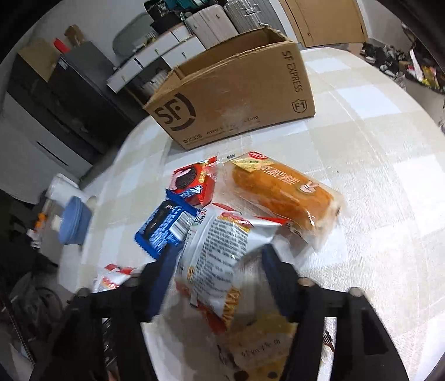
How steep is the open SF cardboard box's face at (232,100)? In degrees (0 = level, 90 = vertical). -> 90°.
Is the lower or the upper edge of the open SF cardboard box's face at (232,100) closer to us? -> The upper edge.
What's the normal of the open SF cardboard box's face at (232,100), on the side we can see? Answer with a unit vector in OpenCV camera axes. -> [-0.08, 0.85, -0.52]
